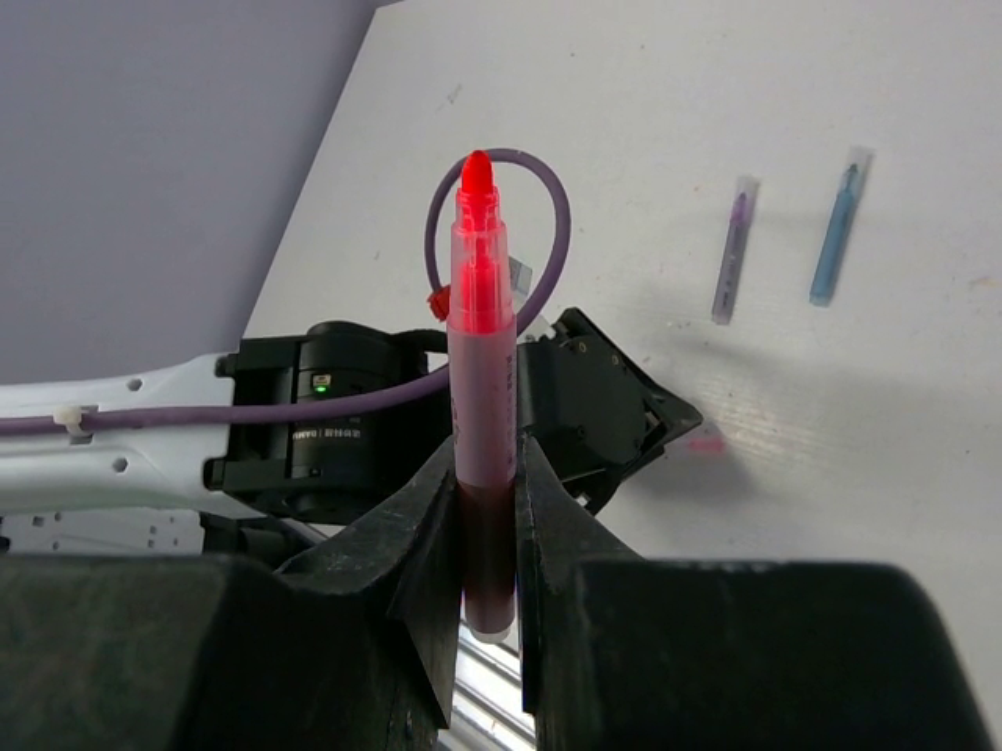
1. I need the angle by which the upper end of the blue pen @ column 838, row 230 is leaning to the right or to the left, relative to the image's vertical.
To the right by 16 degrees.
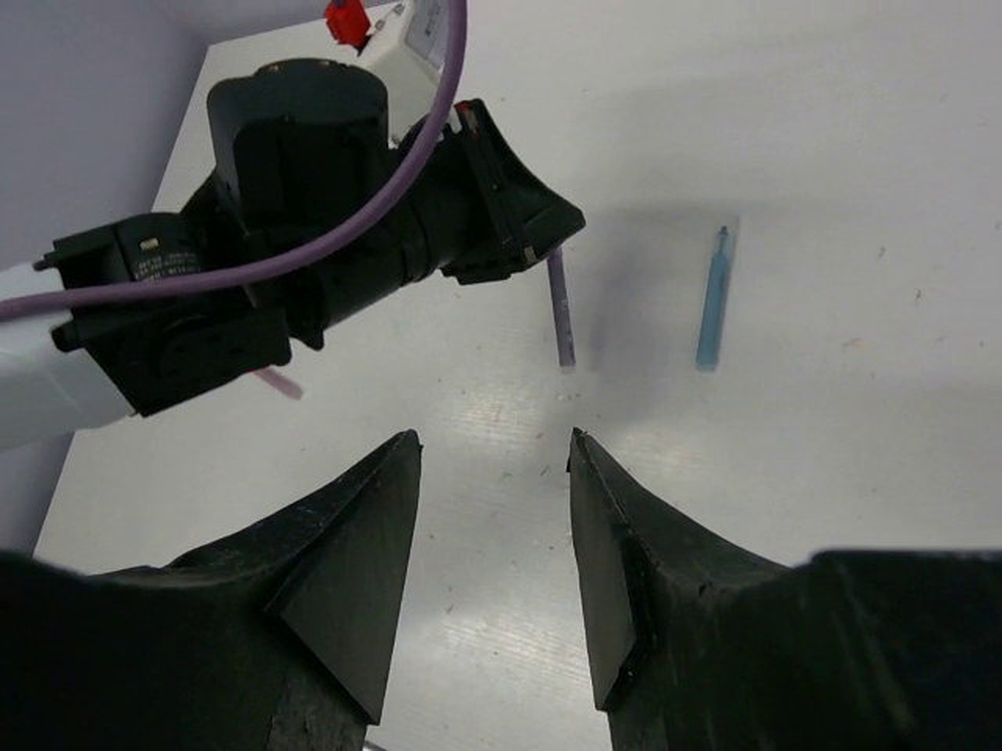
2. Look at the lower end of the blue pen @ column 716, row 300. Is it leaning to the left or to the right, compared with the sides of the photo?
To the left.
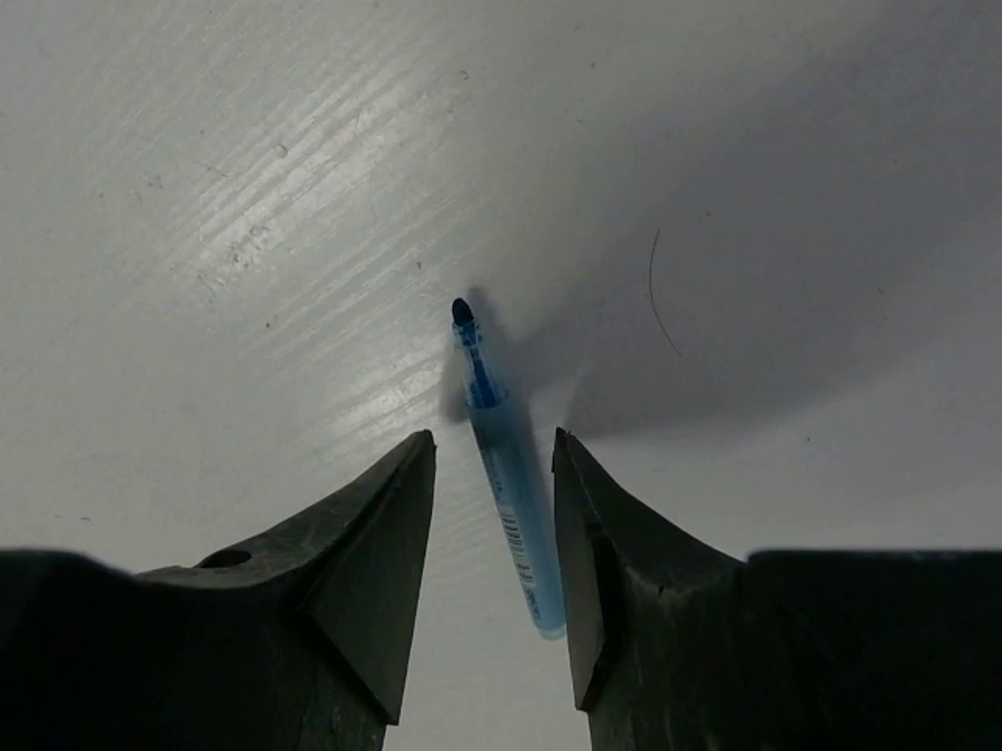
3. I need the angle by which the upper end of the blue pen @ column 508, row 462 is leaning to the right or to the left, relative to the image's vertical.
To the left by 16 degrees.
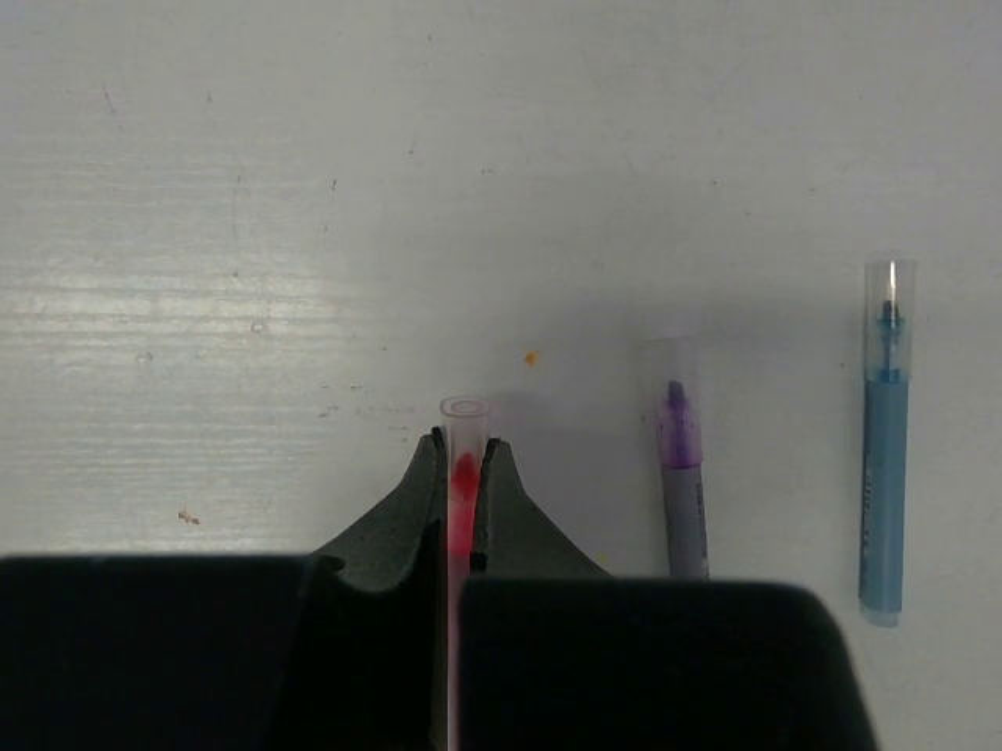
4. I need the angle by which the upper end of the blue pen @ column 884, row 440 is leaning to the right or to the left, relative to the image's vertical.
To the right by 2 degrees.
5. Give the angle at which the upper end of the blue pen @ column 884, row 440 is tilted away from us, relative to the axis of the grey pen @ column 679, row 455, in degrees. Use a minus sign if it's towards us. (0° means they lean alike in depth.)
4
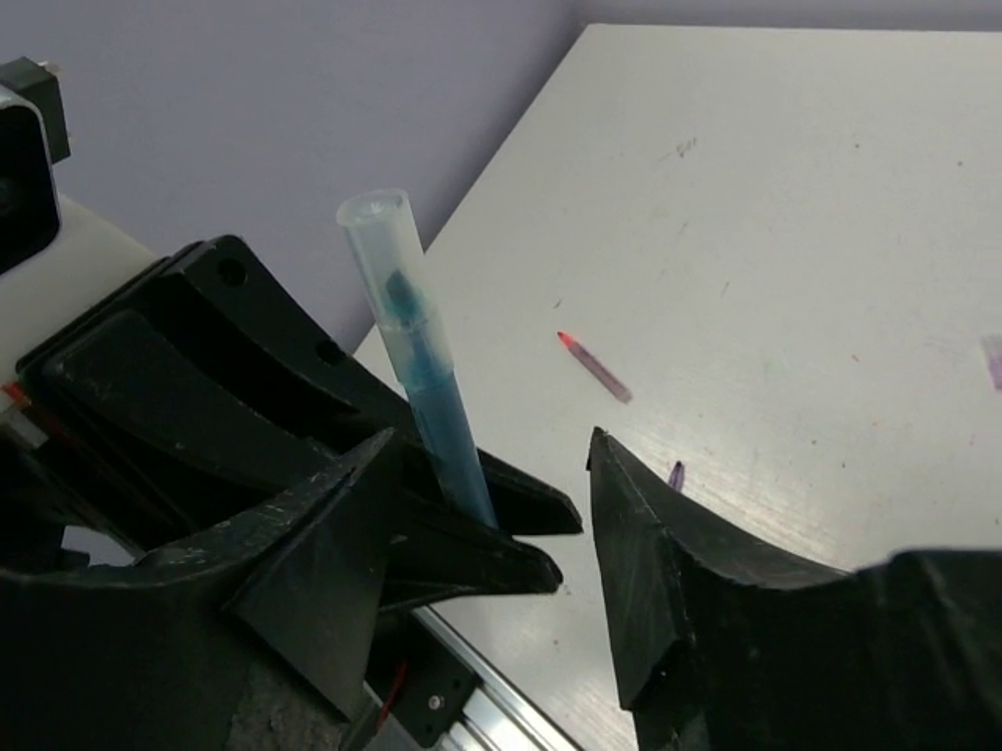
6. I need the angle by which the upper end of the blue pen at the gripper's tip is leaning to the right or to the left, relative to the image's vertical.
To the left by 19 degrees.
